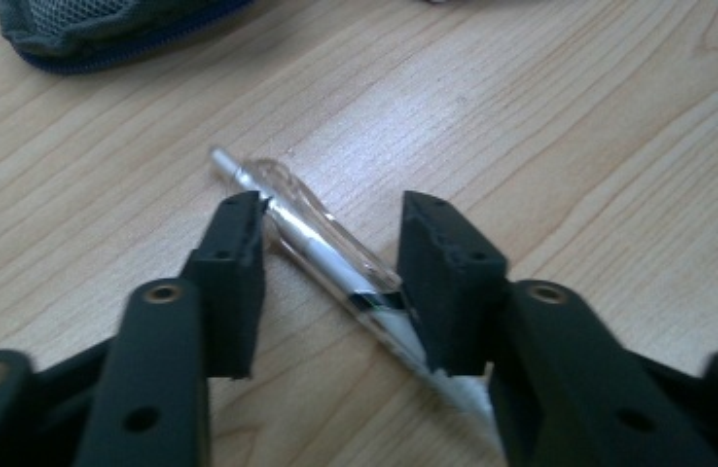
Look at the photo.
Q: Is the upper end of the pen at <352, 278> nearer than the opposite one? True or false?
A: false
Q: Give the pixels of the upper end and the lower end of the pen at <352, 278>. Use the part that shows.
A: <229, 134> and <493, 442>
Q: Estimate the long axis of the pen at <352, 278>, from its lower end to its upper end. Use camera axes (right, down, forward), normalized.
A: [-0.65, -0.73, 0.21]
